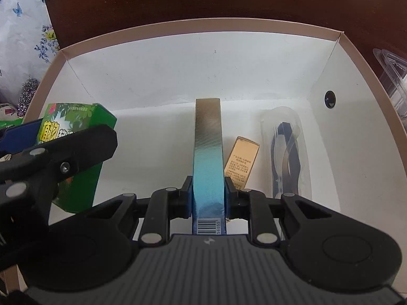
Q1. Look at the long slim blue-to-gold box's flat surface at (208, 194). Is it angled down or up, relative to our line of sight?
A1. up

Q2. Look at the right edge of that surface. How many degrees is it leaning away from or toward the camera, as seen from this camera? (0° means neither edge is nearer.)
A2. 1° toward

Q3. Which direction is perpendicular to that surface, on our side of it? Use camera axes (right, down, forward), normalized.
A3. x=-0.03, y=-0.57, z=-0.82

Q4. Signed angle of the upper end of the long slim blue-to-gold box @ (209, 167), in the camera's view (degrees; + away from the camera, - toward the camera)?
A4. 31

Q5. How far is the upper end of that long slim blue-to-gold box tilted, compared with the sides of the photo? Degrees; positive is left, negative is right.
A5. 1

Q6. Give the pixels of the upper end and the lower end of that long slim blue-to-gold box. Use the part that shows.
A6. (207, 98) and (210, 235)

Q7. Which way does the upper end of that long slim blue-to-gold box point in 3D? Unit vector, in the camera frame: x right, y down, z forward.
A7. x=0.00, y=-0.85, z=0.52

